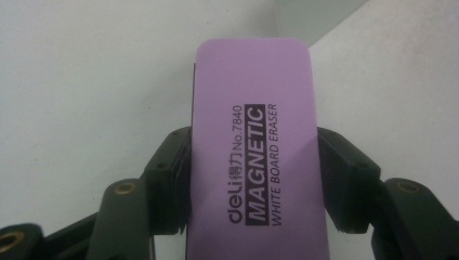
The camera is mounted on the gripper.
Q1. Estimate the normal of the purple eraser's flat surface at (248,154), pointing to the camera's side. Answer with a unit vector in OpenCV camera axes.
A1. (0.07, -0.19, -0.98)

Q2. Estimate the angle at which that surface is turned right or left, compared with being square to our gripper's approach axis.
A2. right by 5 degrees

